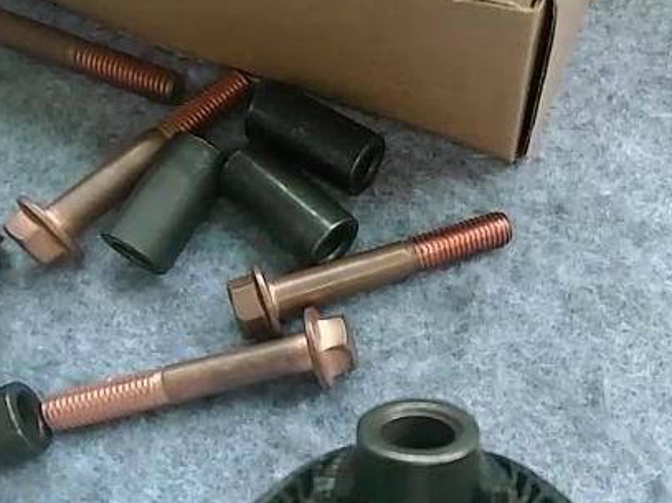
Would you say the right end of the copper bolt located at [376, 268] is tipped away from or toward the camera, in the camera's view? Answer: away
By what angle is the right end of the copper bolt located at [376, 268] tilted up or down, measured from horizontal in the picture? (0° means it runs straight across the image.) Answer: 18 degrees up
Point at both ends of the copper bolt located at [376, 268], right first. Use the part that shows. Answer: [510, 224] and [234, 313]
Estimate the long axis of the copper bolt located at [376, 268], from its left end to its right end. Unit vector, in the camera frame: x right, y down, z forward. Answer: [0.94, -0.30, 0.15]
